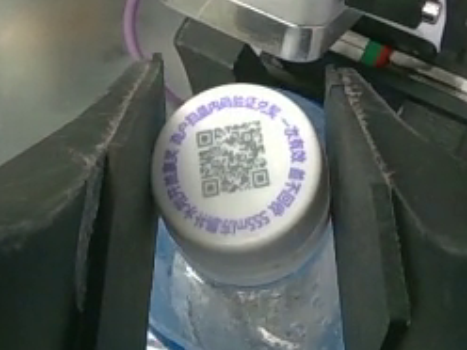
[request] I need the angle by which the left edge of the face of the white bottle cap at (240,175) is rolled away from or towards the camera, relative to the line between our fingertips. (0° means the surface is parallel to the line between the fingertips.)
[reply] 5° away.
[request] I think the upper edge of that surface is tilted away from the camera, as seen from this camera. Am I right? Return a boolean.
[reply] True
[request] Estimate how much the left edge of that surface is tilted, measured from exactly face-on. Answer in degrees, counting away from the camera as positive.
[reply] 7
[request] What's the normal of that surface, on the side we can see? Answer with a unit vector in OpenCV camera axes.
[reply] (-0.13, -0.29, -0.95)
